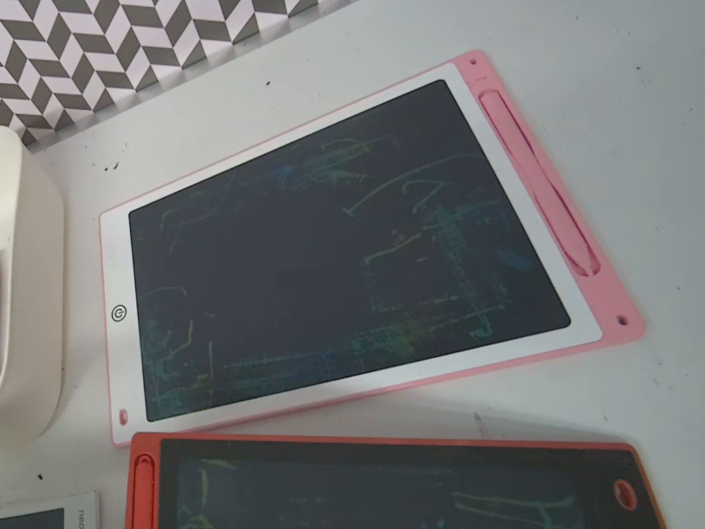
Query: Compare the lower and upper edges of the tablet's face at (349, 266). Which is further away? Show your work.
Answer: Normal (right, down, forward): [-0.04, -0.47, -0.88]
Result: Upper.
